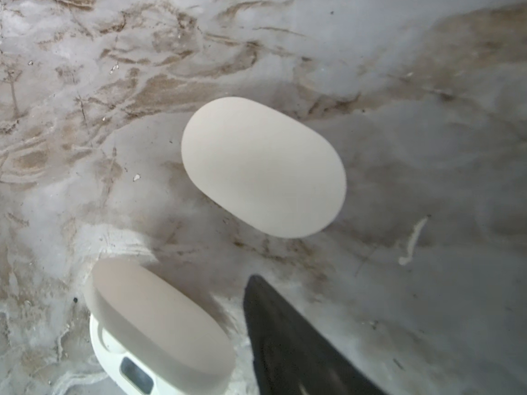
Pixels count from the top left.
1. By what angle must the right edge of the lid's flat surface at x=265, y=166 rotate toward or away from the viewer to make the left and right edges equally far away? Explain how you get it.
Normal (right, down, forward): (-0.03, 0.11, -0.99)
Result: turn it away from the viewer by 1 degree
